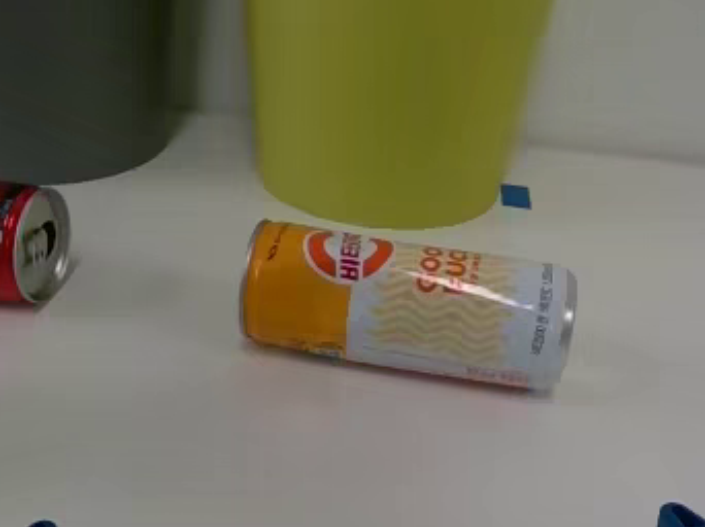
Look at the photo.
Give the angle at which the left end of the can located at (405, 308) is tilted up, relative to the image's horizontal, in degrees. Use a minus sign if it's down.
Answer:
10
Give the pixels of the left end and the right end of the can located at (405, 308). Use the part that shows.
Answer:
(242, 278) and (571, 338)
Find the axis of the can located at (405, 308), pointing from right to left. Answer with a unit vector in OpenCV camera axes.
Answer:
[-0.97, -0.17, 0.15]
